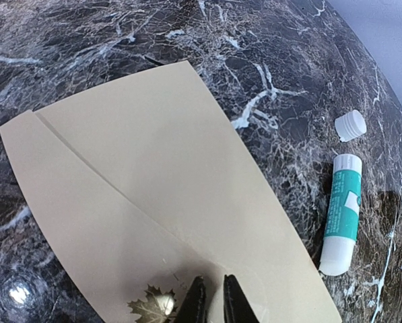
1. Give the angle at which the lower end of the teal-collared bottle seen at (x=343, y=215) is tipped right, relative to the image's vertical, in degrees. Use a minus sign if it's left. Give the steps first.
Ends: lower (x=334, y=276); upper (x=346, y=154)
Result: -6
